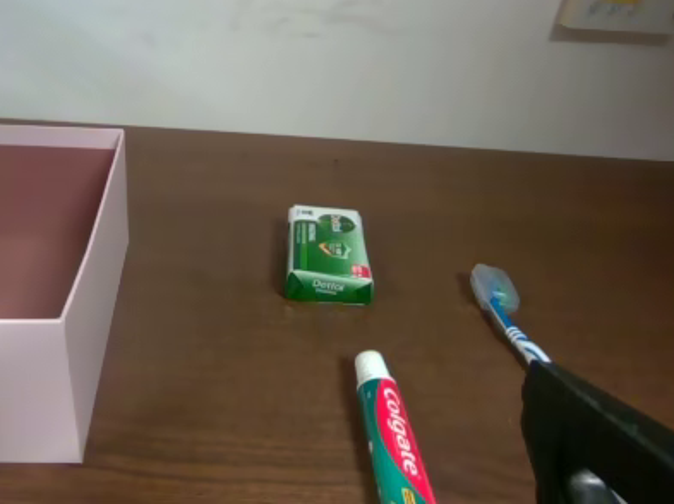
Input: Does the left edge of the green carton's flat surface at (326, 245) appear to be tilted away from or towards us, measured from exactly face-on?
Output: towards us
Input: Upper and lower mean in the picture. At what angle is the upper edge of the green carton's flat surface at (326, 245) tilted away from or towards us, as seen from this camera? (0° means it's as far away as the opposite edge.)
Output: 53 deg away from us
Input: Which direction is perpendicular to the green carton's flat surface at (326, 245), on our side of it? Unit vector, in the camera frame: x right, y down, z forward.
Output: x=0.14, y=-0.79, z=-0.60
